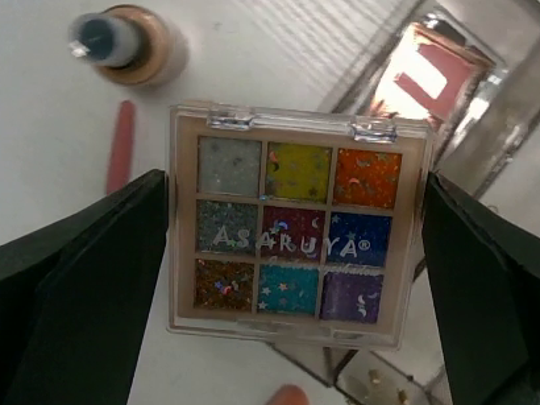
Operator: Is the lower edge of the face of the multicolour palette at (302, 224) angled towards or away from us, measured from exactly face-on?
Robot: Away from us
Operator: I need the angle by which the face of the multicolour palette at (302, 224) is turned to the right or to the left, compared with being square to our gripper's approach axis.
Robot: To the right by 1°
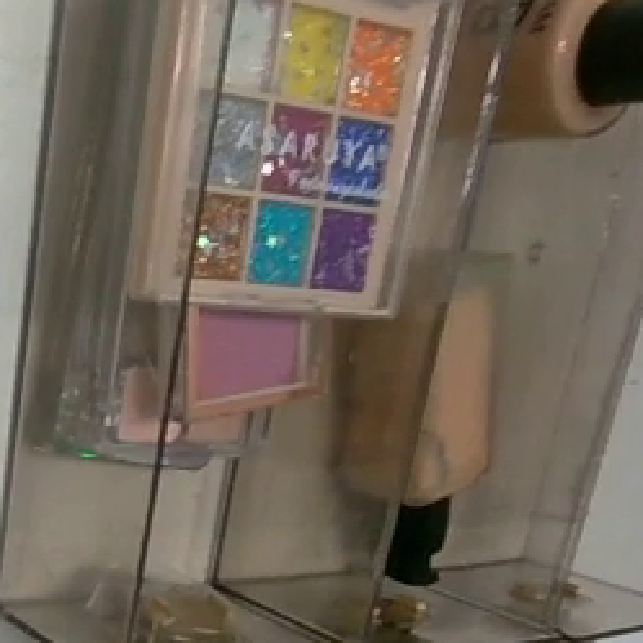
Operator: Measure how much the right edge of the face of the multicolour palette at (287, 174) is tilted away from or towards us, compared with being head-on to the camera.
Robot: Away from us by 43°
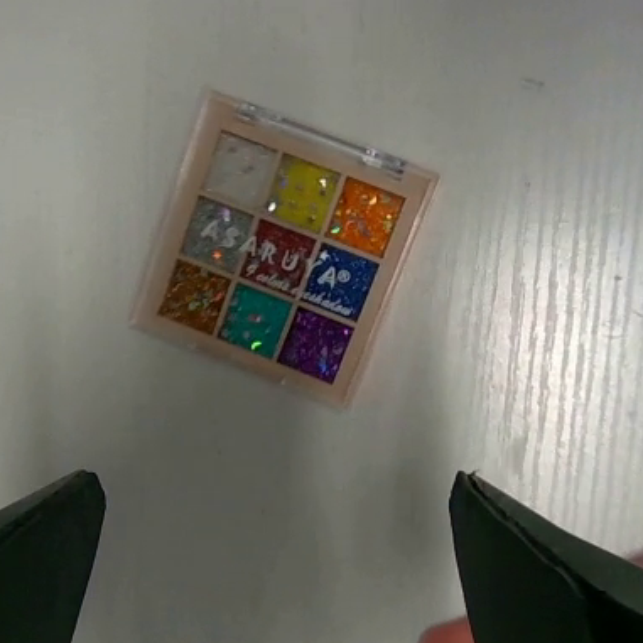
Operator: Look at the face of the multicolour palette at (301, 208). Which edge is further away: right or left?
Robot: The left edge
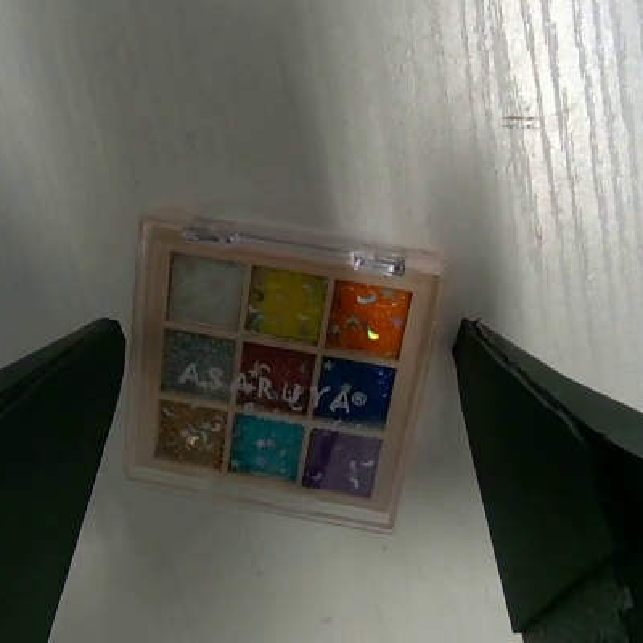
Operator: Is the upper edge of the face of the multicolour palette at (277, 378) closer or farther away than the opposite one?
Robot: Closer
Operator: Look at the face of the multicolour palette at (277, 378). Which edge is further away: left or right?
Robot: The left edge
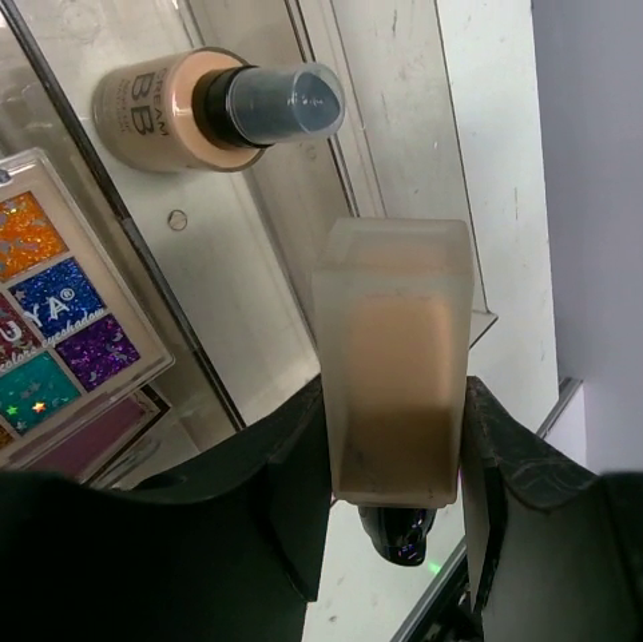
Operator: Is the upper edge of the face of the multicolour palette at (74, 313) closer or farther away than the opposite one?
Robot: Closer
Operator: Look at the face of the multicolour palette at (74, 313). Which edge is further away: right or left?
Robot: The right edge
